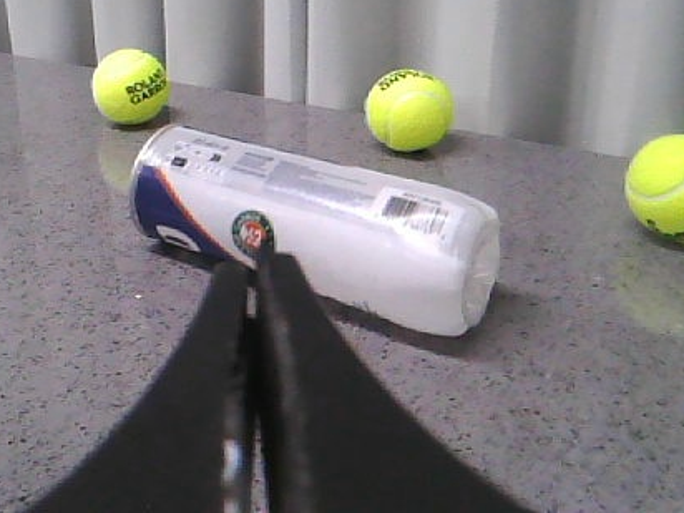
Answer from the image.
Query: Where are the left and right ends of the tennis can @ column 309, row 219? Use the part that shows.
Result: column 135, row 162 and column 494, row 280
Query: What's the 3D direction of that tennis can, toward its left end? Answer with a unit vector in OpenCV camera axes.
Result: x=-0.88, y=-0.29, z=0.37
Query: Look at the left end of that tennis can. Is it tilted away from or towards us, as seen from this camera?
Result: Away from us
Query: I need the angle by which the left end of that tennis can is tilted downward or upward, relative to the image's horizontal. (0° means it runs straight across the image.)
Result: Upward by 18 degrees
